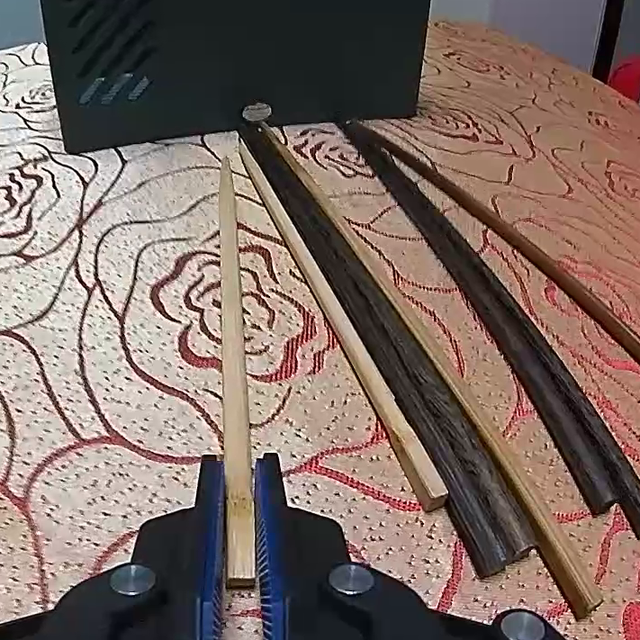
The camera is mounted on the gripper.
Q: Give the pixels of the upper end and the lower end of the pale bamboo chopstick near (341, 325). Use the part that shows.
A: (237, 146) and (437, 508)
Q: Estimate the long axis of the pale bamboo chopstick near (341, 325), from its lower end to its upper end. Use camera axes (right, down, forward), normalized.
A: x=-0.33, y=-0.64, z=0.70
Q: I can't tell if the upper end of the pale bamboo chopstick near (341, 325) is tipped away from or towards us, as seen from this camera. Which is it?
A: Away.
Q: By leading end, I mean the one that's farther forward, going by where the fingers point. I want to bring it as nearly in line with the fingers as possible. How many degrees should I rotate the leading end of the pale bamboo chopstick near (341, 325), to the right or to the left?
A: Turn it right by 14°.
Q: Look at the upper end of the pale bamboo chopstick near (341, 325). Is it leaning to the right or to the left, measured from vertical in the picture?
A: Left.
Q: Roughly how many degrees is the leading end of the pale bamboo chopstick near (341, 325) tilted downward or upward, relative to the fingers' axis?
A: Up by 27°.
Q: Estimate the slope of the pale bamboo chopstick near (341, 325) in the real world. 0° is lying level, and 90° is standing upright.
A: 2°.
